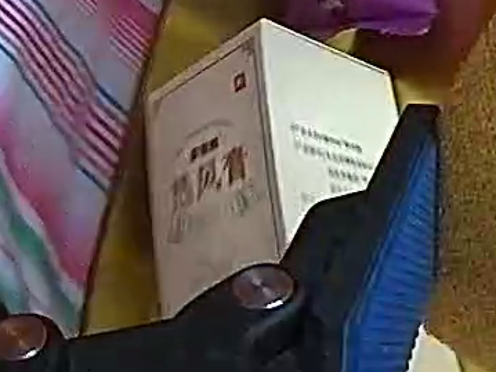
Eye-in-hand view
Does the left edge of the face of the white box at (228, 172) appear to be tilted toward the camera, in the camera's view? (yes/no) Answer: No
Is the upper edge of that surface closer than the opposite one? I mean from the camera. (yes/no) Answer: No
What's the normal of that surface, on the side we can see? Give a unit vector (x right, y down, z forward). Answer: [-0.74, -0.20, -0.65]
